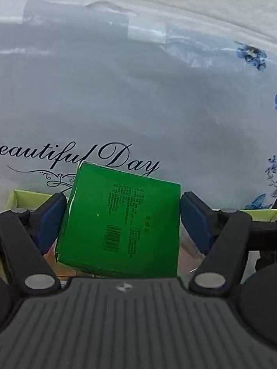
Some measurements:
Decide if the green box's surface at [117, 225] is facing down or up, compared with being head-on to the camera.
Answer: up
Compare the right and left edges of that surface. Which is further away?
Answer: the right edge
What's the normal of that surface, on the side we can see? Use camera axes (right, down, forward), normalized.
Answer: x=0.25, y=-0.39, z=-0.89
